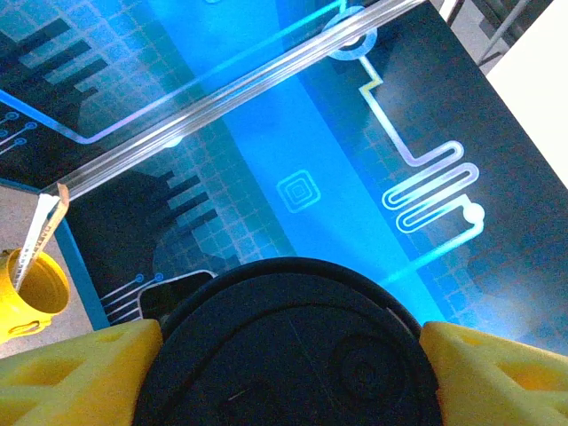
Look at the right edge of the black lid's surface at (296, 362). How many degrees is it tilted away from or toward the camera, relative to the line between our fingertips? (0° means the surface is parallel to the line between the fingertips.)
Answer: Away by 1 deg
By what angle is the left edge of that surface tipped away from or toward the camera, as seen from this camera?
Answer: Toward by 2 deg
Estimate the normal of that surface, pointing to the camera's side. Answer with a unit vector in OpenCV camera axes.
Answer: (0.00, -0.49, -0.87)
